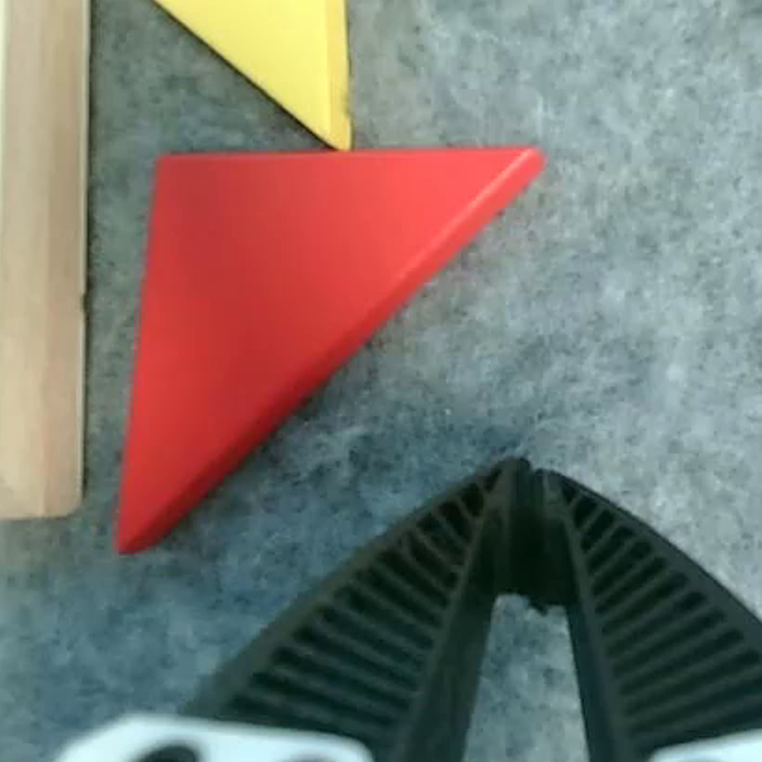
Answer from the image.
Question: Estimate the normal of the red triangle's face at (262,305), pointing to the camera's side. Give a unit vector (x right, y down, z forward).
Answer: [-0.45, -0.03, -0.89]

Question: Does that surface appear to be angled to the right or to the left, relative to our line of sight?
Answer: Left.

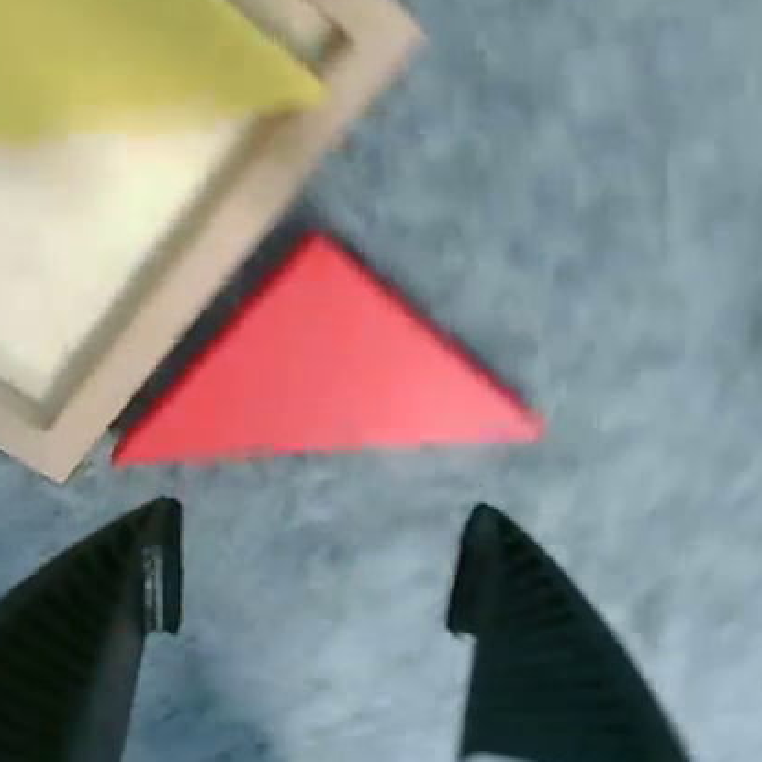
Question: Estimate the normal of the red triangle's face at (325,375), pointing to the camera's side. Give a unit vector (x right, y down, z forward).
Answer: [0.13, 0.39, -0.91]

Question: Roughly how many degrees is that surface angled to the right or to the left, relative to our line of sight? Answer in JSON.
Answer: {"direction": "right", "degrees": 4}

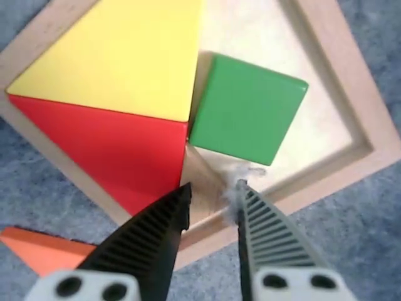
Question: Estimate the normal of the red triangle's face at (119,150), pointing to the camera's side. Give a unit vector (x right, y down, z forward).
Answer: [-0.05, 0.49, -0.87]

